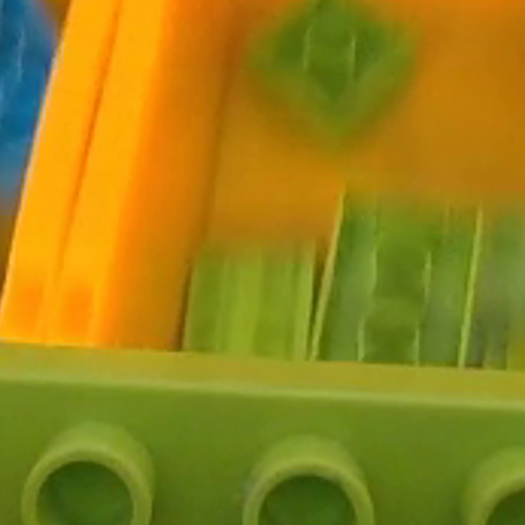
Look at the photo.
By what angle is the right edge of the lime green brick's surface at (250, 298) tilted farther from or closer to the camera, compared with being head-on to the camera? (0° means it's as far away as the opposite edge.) 25° closer.
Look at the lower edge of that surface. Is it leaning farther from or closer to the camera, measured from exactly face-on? Closer.
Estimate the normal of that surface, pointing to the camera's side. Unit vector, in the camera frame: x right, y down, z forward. (-0.38, -0.41, -0.83)
